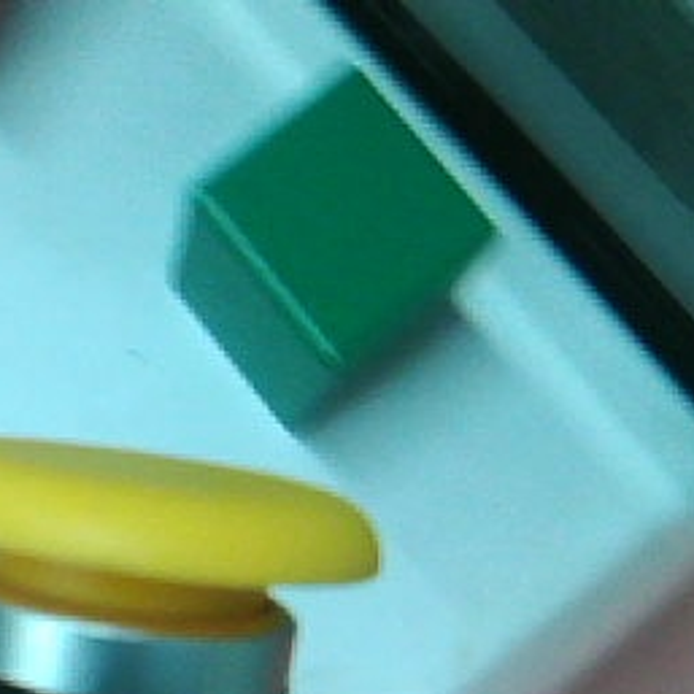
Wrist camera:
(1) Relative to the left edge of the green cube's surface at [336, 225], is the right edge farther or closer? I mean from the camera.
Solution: Farther
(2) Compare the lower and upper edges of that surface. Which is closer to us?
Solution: Lower
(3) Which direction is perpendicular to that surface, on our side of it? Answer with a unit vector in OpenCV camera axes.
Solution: (0.17, -0.30, -0.94)
